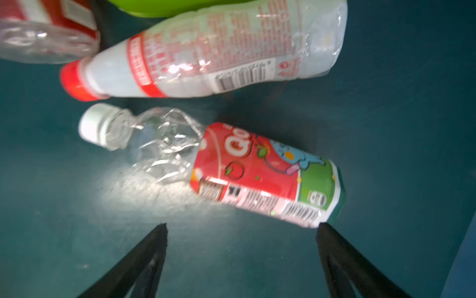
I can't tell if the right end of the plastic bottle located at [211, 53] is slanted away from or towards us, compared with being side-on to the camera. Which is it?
towards

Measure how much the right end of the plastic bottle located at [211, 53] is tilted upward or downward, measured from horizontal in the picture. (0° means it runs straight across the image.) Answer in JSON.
{"direction": "up", "degrees": 11}

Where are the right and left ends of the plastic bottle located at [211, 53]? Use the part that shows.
[345, 28] and [61, 82]

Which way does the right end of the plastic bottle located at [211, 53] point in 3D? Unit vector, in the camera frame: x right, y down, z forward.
(0.98, -0.10, -0.14)

